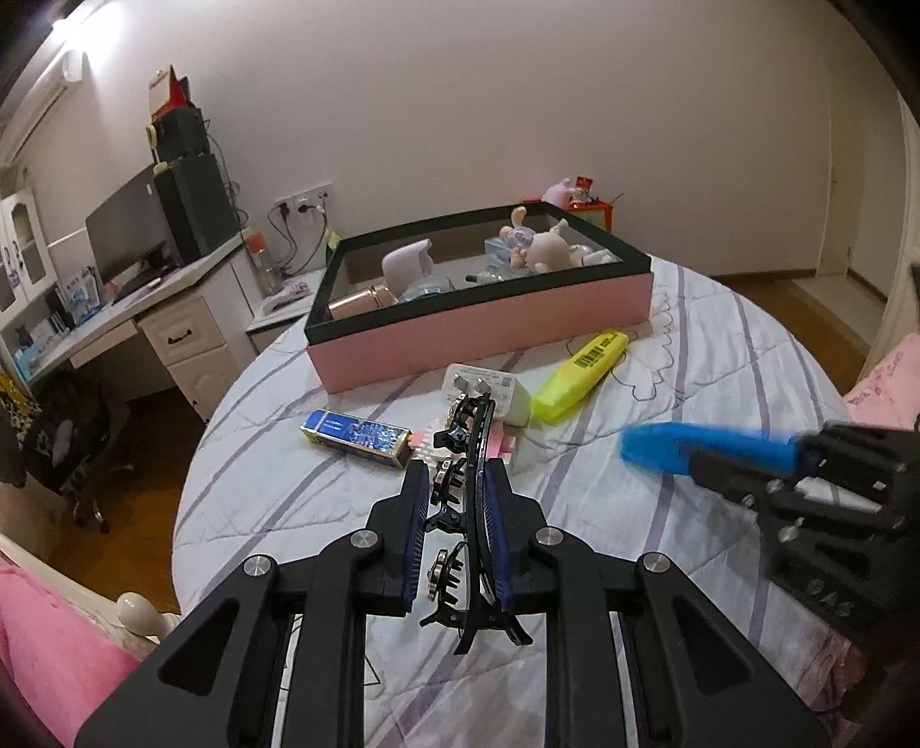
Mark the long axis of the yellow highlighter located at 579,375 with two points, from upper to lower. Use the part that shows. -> 622,331 and 536,418
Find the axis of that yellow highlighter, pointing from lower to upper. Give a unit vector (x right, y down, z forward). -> (0.72, -0.52, 0.46)
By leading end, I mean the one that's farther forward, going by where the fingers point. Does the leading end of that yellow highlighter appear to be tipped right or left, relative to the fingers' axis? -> right
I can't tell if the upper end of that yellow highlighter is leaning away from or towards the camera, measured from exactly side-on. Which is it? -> away
